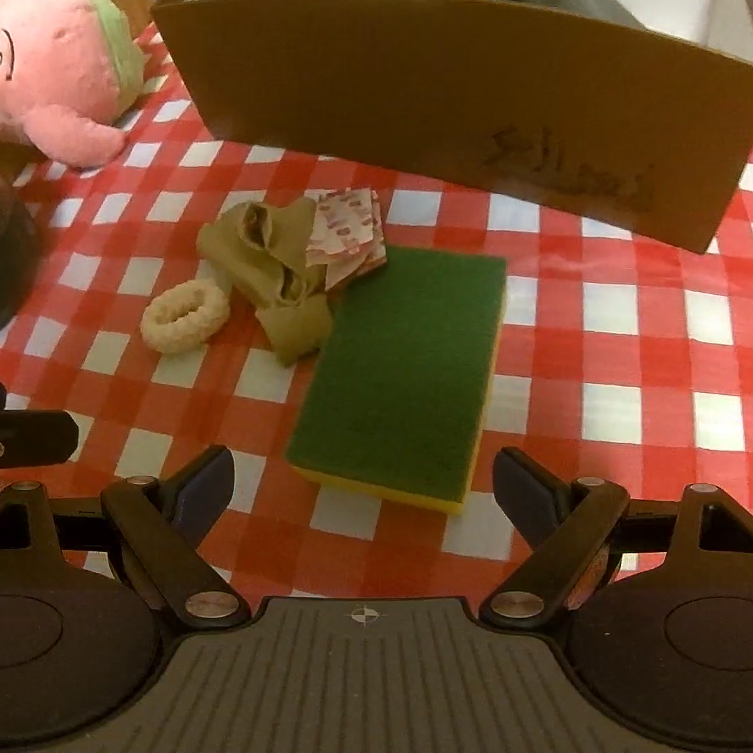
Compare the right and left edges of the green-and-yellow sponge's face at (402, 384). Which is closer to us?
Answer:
the right edge
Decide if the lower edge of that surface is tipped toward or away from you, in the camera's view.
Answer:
toward me
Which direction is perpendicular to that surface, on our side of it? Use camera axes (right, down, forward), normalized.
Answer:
(-0.20, -0.41, -0.89)
